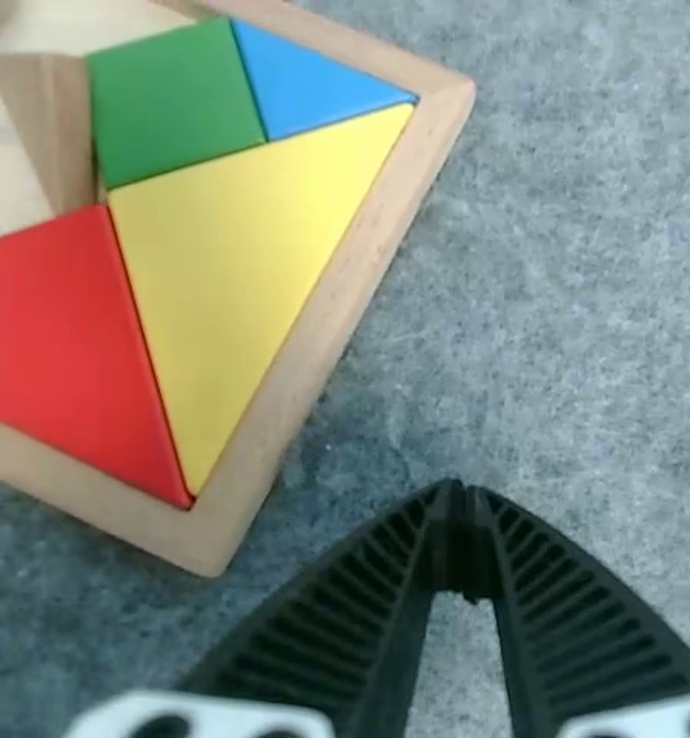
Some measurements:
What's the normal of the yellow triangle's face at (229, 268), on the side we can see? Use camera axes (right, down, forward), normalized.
[-0.16, -0.23, -0.96]
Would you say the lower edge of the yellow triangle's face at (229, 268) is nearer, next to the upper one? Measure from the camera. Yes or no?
Yes.
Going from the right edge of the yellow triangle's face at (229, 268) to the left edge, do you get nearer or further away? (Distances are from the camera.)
Further away.
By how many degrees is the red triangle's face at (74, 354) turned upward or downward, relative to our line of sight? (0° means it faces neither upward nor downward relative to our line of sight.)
17° upward.
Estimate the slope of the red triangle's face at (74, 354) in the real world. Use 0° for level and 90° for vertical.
1°.
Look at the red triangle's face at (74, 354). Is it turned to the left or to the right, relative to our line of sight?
To the left.
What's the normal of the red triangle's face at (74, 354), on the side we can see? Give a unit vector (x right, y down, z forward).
[-0.19, -0.24, -0.95]
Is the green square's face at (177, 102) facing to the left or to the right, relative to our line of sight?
To the left.
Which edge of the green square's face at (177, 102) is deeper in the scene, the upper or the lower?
The upper edge.
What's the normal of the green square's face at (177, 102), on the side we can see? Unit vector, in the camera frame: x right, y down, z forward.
[-0.18, -0.25, -0.95]
